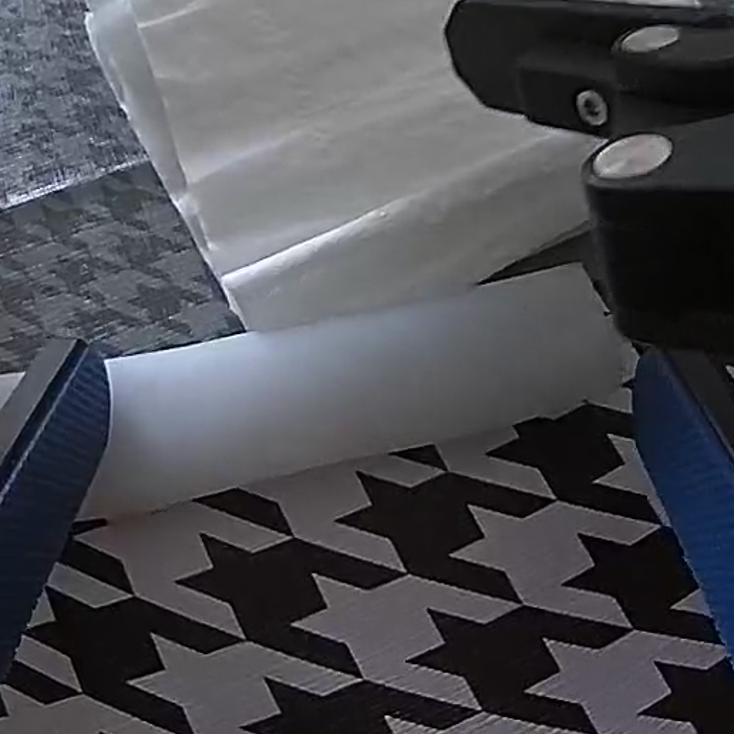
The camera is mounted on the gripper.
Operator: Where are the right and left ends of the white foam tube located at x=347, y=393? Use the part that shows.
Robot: x=621, y=317 and x=69, y=451
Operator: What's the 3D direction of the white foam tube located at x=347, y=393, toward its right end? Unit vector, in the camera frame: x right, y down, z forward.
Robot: [0.96, -0.24, 0.12]
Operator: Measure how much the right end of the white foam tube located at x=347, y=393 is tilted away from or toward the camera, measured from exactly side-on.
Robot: 6° away
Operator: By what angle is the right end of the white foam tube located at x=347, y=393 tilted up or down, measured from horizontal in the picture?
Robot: 14° up
